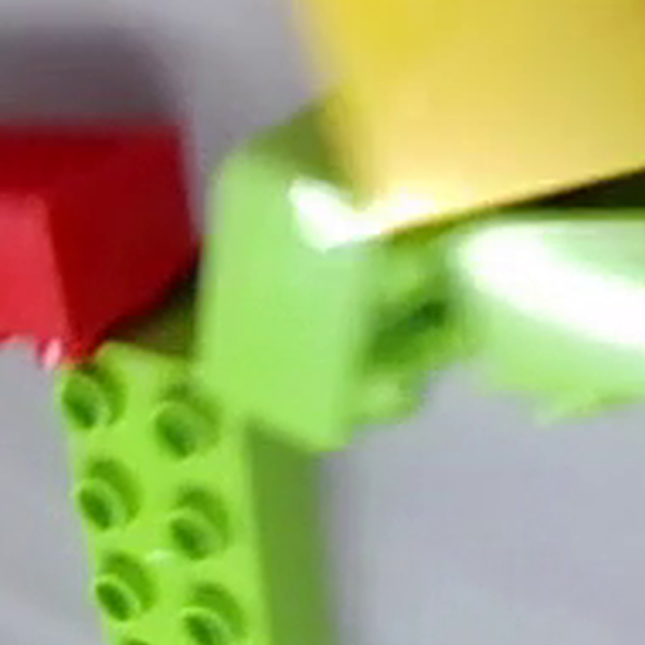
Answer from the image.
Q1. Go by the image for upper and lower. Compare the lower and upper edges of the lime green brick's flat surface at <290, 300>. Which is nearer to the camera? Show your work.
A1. Normal (right, down, forward): x=-0.48, y=0.40, z=-0.78
Result: Upper

